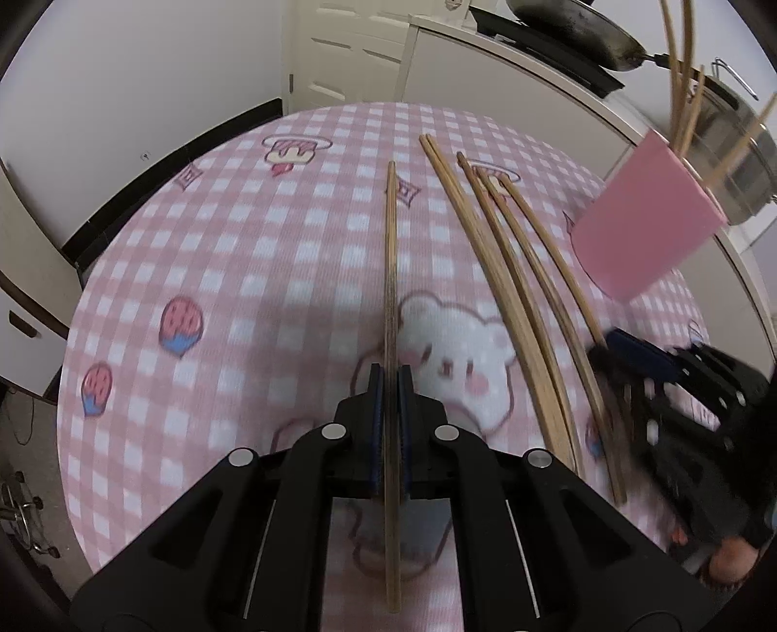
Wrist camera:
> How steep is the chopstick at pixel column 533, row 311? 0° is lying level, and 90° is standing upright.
1°
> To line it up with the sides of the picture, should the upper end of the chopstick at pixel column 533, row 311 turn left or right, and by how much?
turn it right by 21°
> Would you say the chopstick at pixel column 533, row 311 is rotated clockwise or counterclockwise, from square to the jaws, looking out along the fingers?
counterclockwise
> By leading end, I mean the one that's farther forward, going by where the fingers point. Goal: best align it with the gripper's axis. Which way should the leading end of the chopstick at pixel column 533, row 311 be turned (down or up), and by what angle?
turn it down by 49°
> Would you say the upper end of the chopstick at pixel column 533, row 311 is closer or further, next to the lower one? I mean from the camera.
further
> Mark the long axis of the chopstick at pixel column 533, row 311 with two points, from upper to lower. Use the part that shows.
column 456, row 153 and column 581, row 478
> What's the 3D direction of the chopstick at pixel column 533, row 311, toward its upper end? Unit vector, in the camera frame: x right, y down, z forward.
[-0.20, -0.90, 0.37]
